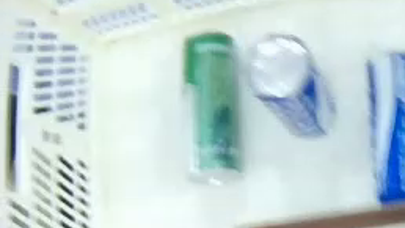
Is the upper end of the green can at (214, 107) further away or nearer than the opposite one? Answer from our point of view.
Further away.
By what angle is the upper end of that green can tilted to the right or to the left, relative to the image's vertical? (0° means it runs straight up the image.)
4 degrees to the left.
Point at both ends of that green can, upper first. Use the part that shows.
(211, 31) and (221, 183)
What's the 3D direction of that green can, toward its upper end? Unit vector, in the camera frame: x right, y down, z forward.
(-0.08, -0.96, 0.25)
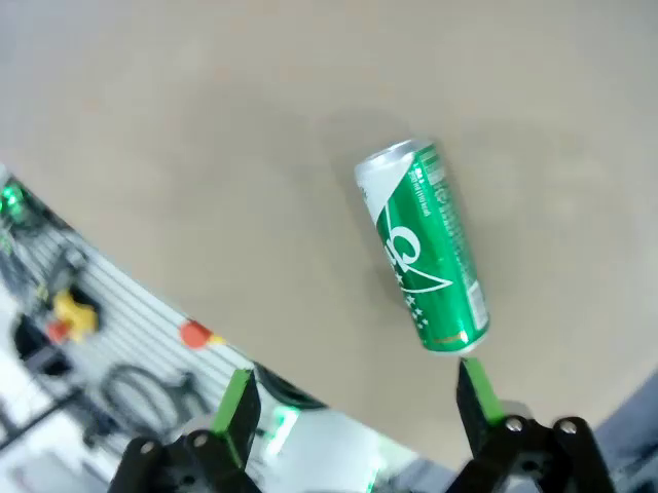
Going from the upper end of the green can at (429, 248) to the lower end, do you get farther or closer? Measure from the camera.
Farther.
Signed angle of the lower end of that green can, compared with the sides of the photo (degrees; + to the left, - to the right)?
-18
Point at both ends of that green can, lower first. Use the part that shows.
(461, 354) and (393, 145)
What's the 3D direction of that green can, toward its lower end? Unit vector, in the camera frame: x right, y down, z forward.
(0.37, 0.90, 0.22)
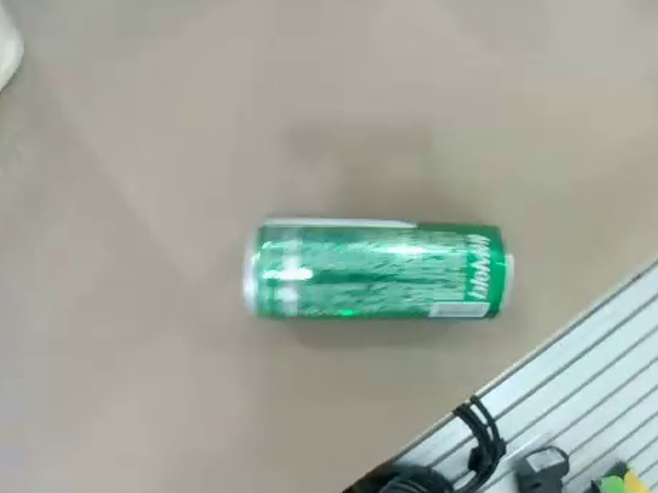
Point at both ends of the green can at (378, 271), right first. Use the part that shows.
(512, 276) and (243, 268)
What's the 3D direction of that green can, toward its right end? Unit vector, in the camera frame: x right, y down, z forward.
(1.00, 0.03, 0.05)
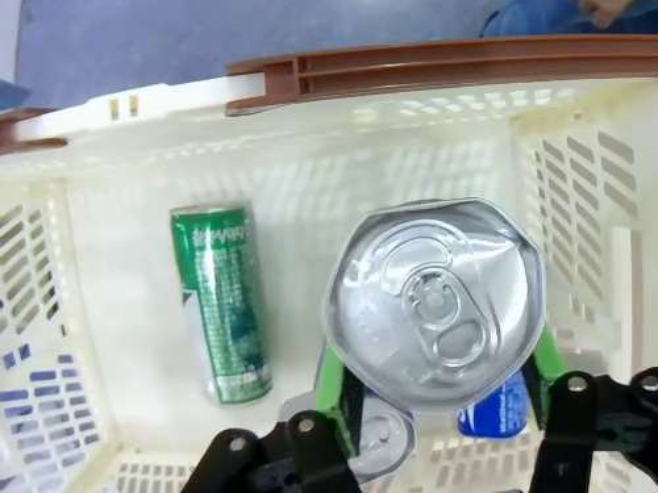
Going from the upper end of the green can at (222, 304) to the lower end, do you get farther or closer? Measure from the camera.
Farther.
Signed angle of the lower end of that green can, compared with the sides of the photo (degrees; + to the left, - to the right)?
-9
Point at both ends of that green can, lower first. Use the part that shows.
(241, 403) and (210, 204)
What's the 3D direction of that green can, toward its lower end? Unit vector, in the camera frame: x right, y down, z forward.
(0.08, 0.98, 0.19)
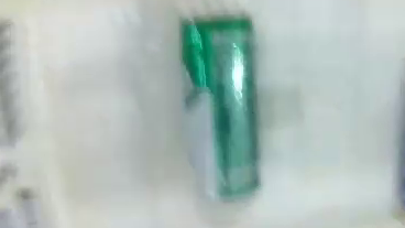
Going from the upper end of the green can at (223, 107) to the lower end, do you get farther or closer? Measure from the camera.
Farther.
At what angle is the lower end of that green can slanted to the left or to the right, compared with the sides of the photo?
3 degrees to the right.
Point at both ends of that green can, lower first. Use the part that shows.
(227, 199) and (219, 15)
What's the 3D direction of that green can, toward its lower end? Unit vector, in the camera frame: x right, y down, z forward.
(0.06, 0.98, 0.21)
